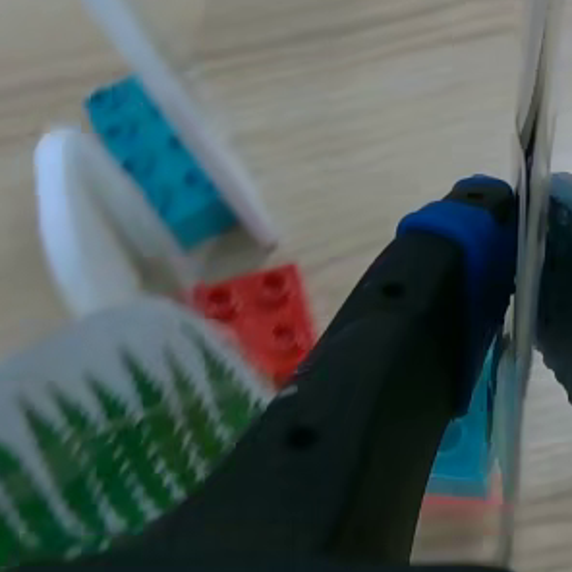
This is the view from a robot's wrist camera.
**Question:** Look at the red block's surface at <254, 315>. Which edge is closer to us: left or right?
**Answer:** Right

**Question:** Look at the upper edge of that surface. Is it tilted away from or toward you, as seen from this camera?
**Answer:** Away

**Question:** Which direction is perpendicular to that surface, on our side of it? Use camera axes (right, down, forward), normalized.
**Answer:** [-0.18, -0.32, -0.93]

